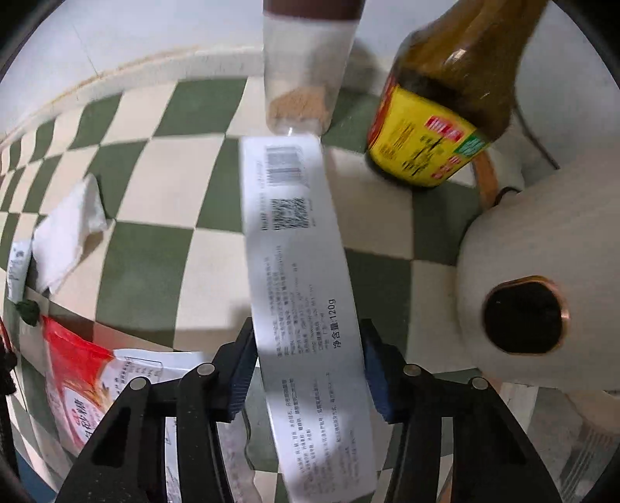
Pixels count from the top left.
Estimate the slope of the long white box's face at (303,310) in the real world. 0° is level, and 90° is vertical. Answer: 6°
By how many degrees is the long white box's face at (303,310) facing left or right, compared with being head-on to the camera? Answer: right by 7°
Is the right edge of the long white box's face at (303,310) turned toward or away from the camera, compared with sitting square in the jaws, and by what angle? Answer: away by 8°
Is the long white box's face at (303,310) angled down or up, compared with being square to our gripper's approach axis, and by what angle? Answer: up by 33°
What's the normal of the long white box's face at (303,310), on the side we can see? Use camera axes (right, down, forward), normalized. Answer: x=0.15, y=-0.36, z=-0.92
